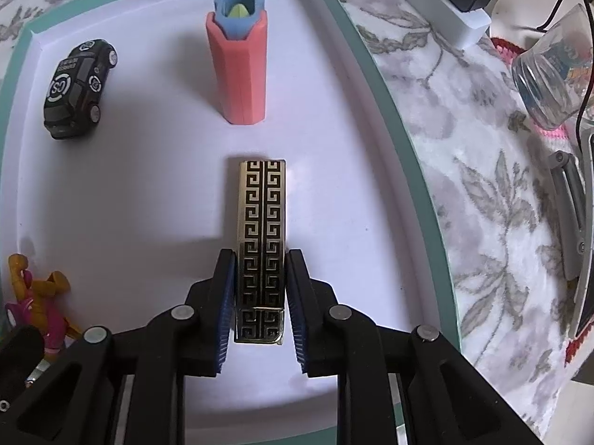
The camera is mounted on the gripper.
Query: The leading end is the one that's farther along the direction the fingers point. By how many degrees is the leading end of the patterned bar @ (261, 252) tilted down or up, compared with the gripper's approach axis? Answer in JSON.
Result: {"direction": "up", "degrees": 58}
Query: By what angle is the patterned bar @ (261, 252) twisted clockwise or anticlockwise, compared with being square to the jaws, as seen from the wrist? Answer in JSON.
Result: {"direction": "clockwise", "degrees": 2}
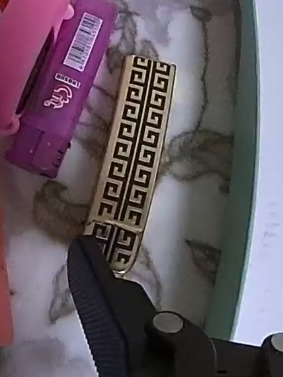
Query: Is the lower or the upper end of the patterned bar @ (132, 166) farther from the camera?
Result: The upper end
